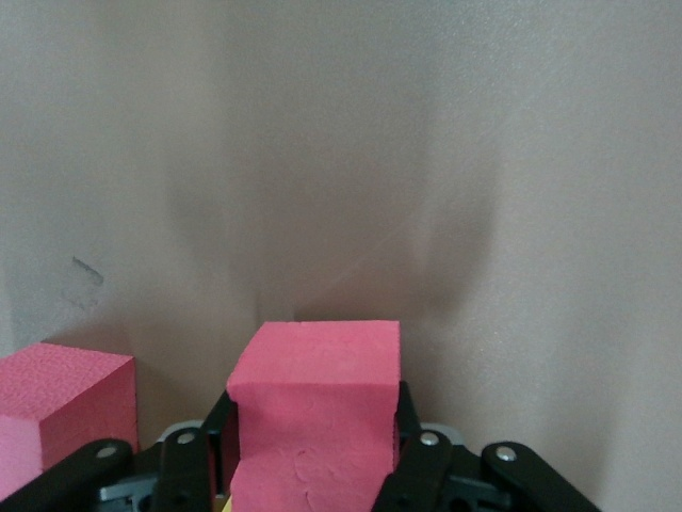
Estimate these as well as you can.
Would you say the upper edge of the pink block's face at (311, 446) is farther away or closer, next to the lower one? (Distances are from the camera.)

closer

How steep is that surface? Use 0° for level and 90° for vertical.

6 deg

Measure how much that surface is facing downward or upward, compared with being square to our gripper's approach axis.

down by 7 deg

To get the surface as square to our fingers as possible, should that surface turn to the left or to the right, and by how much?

turn it right by 4 deg

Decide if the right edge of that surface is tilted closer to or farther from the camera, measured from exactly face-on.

closer

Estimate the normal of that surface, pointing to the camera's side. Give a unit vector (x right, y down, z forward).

x=-0.08, y=0.19, z=-0.98

